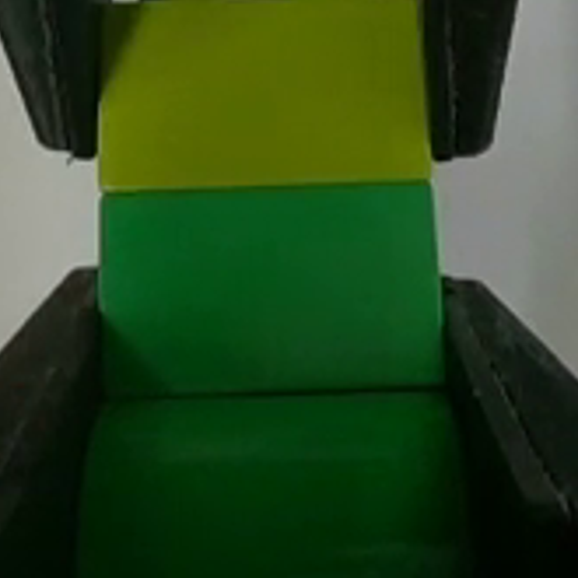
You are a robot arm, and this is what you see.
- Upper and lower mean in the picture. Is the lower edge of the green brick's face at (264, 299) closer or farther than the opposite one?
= closer
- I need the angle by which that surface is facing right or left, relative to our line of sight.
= left by 1 degree
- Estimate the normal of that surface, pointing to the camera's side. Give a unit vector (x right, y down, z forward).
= (0.00, -0.18, -0.98)
